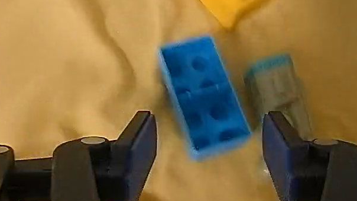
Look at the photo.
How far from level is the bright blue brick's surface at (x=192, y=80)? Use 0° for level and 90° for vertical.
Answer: 2 degrees.
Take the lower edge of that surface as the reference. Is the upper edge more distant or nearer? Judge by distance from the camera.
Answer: More distant.
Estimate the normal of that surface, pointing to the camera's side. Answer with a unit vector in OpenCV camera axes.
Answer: [0.09, -0.32, -0.94]
